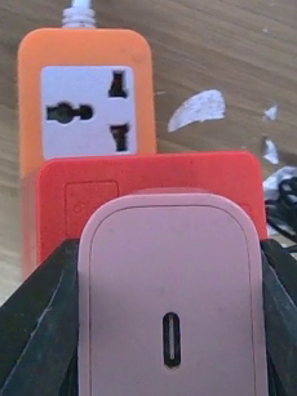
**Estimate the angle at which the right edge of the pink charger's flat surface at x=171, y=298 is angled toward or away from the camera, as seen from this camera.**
0°

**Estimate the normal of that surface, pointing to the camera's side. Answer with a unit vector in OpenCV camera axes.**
x=-0.04, y=-0.01, z=-1.00

